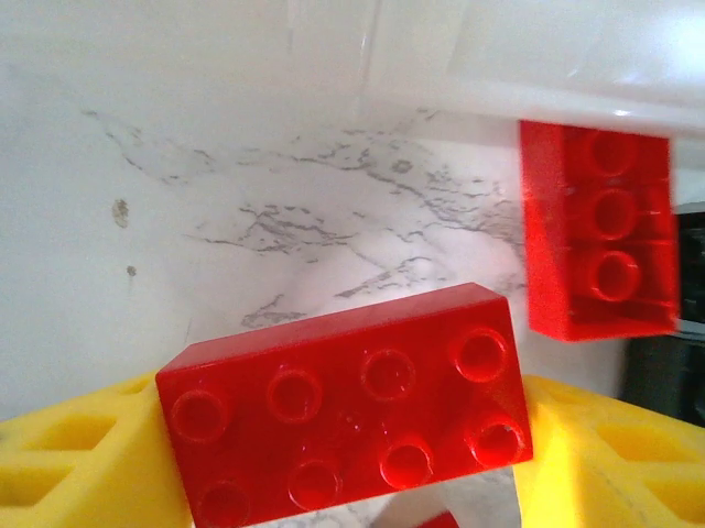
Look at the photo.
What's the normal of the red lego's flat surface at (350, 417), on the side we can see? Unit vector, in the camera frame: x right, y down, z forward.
x=0.03, y=0.06, z=-1.00

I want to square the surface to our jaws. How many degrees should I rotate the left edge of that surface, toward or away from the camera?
turn it away from the camera by 2 deg

